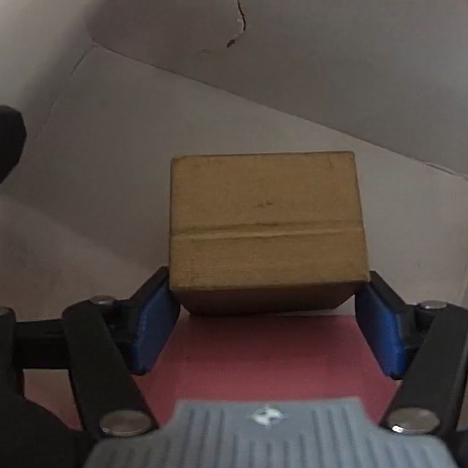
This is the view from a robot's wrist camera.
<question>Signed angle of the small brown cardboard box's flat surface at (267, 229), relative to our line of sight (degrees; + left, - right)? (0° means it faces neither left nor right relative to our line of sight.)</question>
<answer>0</answer>
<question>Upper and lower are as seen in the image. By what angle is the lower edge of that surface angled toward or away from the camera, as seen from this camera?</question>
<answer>Toward by 15 degrees.</answer>
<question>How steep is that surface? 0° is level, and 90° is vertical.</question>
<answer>4 degrees.</answer>
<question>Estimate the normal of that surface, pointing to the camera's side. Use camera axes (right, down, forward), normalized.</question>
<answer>x=-0.06, y=-0.25, z=-0.97</answer>
